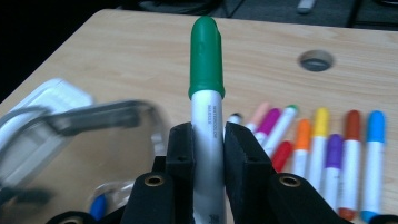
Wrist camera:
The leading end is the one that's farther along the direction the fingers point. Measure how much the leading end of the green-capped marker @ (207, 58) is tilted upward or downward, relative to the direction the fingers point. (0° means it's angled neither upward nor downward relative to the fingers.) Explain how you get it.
Ends: upper (205, 16); lower (208, 98)
Axis, lower to upper (right, down, forward): x=-0.01, y=-0.90, z=0.43
Fingers: x=-0.06, y=-0.22, z=0.97
Result: 51° upward.
